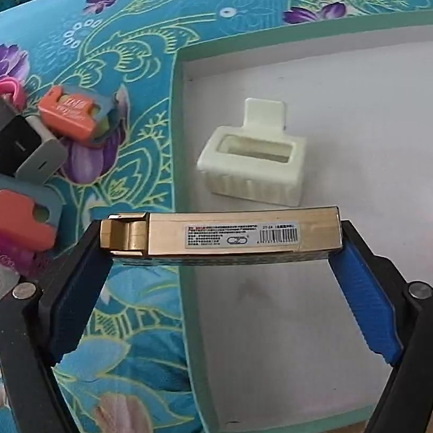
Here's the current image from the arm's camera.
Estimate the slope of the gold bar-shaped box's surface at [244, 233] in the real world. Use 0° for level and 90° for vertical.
10 degrees.
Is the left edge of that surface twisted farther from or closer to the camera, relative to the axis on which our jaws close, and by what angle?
Farther by 2 degrees.
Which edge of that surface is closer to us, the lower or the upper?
Lower.
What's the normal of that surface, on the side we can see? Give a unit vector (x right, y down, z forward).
[-0.03, -0.25, -0.97]
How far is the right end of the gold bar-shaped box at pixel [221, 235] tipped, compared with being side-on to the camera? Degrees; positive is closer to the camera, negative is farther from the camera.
1
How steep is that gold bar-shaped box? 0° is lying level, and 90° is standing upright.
7 degrees.
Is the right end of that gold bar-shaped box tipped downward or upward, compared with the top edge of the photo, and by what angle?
Up by 2 degrees.
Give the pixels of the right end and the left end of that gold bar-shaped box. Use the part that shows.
[340, 226] and [100, 235]
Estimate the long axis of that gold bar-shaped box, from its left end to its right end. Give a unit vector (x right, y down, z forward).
[1.00, -0.04, -0.03]
